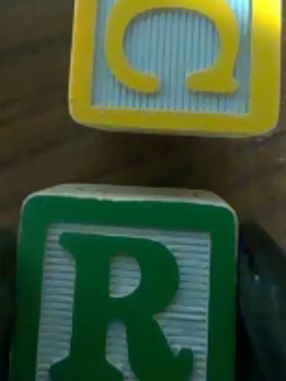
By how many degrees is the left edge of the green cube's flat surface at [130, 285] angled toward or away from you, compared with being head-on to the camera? 3° away
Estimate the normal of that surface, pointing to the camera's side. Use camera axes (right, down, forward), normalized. x=-0.03, y=0.02, z=-1.00
